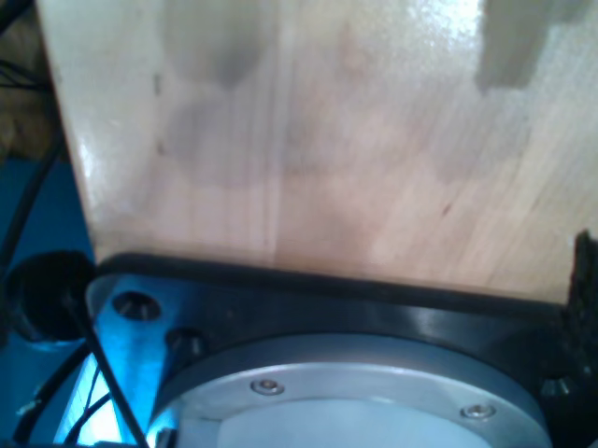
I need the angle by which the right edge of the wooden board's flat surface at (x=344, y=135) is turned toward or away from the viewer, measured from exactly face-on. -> 0 deg
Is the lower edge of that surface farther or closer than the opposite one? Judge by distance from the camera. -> farther
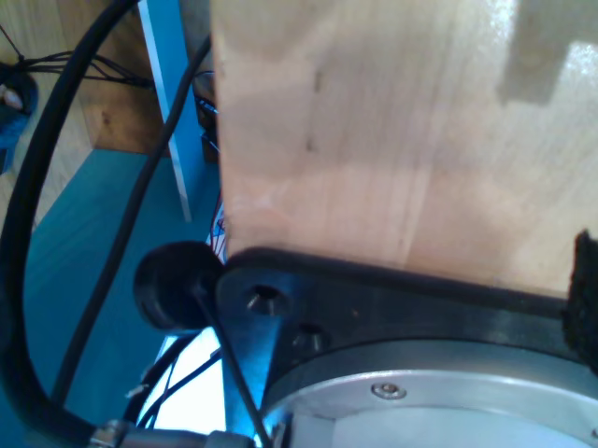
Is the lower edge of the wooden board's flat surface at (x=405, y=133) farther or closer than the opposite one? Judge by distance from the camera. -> farther
